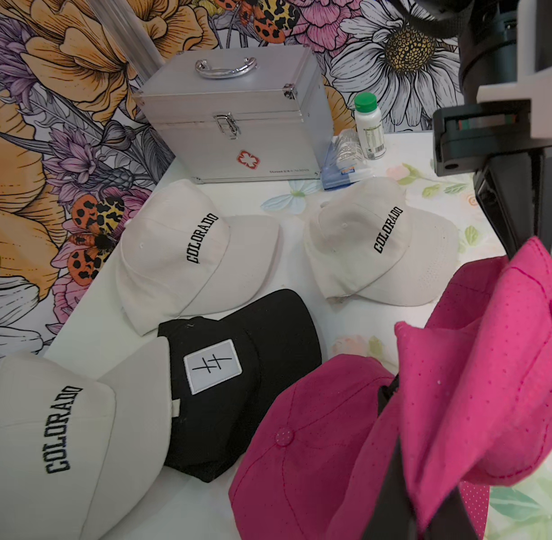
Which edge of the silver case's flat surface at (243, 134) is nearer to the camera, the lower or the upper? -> upper
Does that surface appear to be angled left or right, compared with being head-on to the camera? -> left
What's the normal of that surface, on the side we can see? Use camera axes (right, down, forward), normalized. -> x=-0.23, y=0.82, z=-0.53
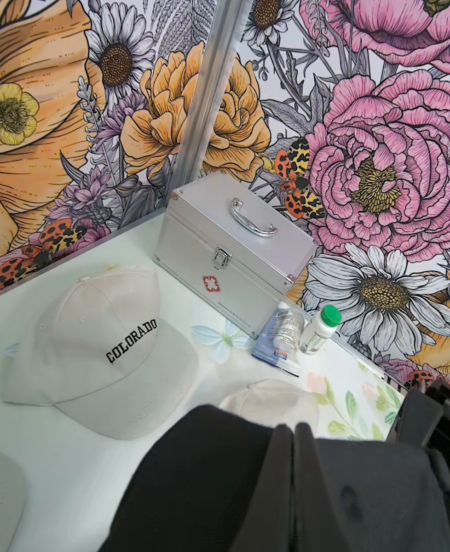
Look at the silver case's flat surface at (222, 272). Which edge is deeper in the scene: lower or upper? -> lower
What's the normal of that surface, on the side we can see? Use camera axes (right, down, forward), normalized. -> x=-0.52, y=0.47, z=-0.72
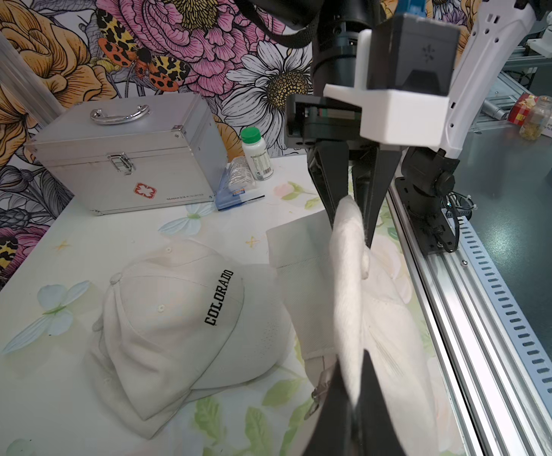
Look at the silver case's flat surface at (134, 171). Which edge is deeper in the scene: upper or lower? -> lower
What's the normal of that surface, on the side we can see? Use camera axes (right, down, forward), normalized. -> x=-0.05, y=0.75, z=-0.66
